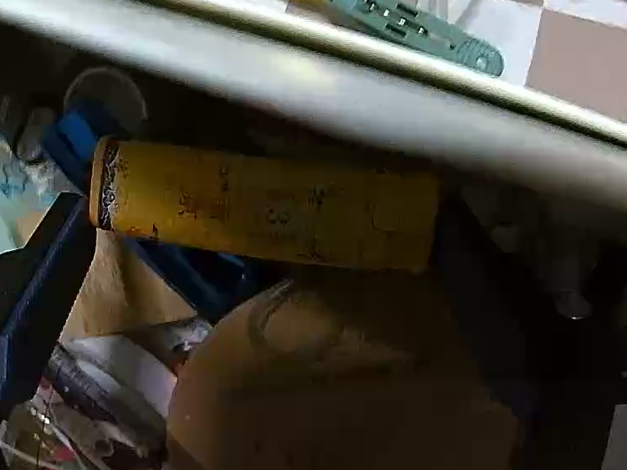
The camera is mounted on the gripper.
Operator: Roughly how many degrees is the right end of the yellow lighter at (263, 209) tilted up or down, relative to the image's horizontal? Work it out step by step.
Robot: Ends: right (438, 225); left (89, 182)
Result: down by 7°
